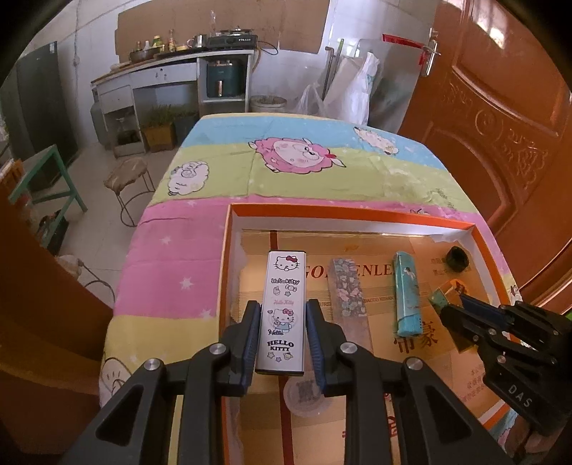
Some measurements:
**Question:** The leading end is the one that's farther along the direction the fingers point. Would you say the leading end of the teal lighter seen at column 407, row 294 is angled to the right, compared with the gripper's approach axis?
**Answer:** Yes

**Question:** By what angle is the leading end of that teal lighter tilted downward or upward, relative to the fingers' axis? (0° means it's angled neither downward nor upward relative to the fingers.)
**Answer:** Upward by 35 deg

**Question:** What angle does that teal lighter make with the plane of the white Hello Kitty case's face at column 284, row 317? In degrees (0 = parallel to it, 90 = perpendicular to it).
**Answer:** 2 deg

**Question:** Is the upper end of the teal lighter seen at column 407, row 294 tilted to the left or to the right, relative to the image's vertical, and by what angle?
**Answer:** To the left by 5 deg

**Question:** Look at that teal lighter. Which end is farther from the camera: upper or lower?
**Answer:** The upper end

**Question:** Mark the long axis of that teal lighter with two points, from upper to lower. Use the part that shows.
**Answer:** column 401, row 251 and column 409, row 337

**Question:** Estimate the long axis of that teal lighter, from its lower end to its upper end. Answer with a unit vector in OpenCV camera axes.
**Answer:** [0.22, -0.70, 0.69]

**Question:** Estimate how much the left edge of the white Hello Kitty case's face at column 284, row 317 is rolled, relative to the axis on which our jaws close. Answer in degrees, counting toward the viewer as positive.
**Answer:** 0

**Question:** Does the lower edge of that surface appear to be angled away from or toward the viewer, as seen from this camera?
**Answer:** Toward the viewer

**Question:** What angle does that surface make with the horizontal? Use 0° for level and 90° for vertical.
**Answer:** 5 deg

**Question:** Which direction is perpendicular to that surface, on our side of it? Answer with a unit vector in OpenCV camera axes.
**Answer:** [0.02, -0.67, -0.74]

